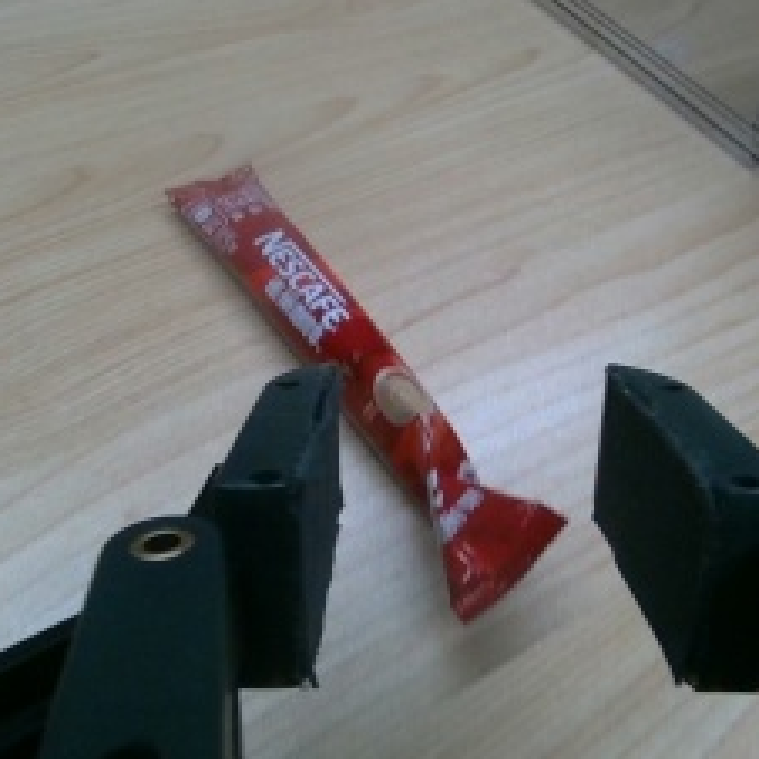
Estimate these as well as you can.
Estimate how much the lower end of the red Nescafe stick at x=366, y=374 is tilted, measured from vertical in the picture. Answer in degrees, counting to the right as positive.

38

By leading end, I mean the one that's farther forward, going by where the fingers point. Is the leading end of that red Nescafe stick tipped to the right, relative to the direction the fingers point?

no

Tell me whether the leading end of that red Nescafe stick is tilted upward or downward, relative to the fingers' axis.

up

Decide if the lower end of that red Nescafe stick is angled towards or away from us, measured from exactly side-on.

towards

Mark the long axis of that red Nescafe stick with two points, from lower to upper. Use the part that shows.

x=523, y=577 and x=205, y=165

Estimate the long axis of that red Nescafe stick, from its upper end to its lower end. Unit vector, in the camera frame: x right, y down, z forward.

x=0.54, y=0.69, z=-0.49

